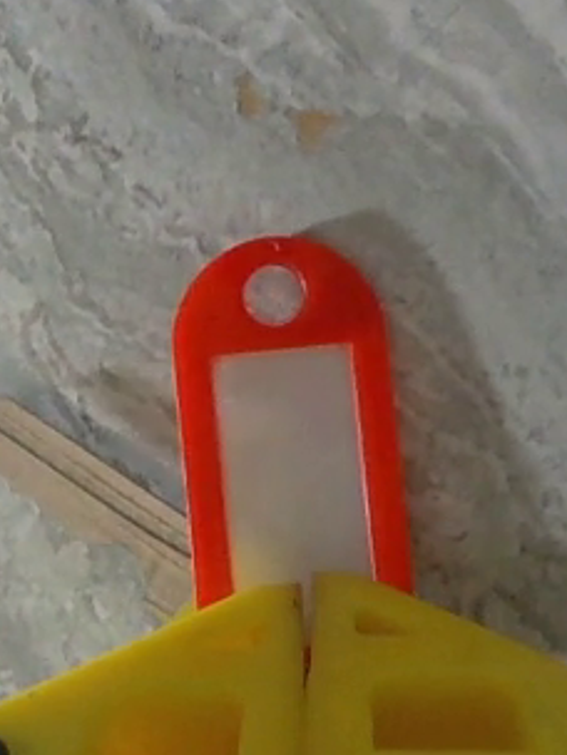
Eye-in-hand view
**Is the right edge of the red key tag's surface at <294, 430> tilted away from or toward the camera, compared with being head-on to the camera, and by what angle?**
toward the camera by 8 degrees

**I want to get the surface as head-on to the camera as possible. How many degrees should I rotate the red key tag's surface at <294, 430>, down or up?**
turn it up by 9 degrees

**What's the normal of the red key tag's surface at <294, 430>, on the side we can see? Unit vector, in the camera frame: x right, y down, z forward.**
[-0.14, 0.10, -0.98]

